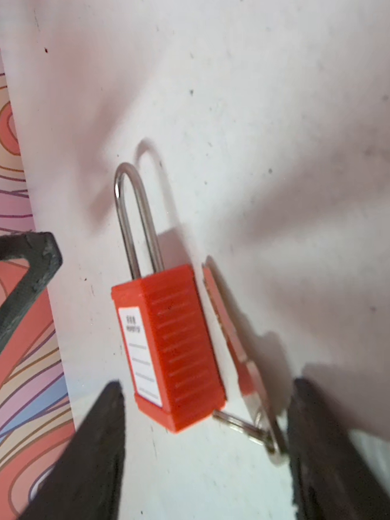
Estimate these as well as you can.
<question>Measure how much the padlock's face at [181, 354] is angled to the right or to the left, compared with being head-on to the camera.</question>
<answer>18 degrees right</answer>
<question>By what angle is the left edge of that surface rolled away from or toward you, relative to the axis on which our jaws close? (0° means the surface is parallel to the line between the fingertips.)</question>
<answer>20 degrees toward</answer>
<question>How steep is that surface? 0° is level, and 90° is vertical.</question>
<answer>85 degrees</answer>
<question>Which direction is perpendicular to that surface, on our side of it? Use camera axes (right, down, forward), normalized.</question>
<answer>x=0.34, y=-0.08, z=-0.94</answer>
